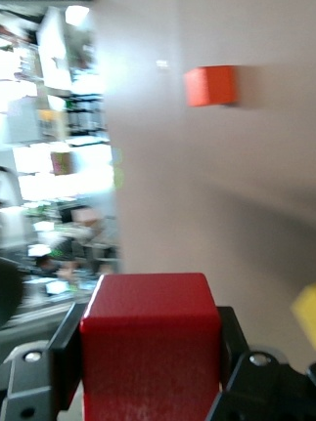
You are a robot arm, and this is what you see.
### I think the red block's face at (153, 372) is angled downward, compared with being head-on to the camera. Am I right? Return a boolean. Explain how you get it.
Normal (right, down, forward): (-0.02, 0.17, -0.99)
Result: true

